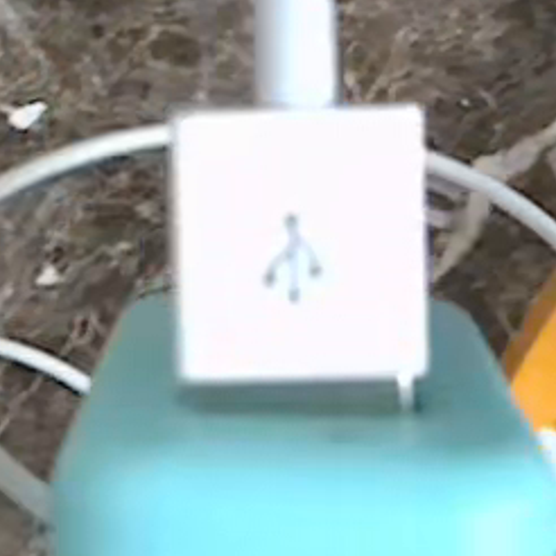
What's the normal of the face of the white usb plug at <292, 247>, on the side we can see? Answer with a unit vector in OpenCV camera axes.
[0.04, 0.14, -0.99]
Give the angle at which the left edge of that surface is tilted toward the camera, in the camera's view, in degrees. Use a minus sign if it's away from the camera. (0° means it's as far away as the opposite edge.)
3
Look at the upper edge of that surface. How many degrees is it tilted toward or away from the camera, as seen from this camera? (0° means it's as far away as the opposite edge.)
7° toward the camera.
